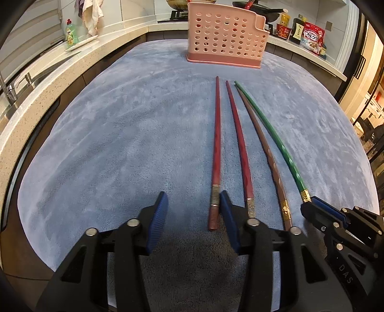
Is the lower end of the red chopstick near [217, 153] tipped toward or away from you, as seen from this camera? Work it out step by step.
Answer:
Ends: lower [212, 230]; upper [217, 76]
Axis, upper to lower (right, down, forward): x=-0.12, y=0.83, z=-0.54
Result: Toward.
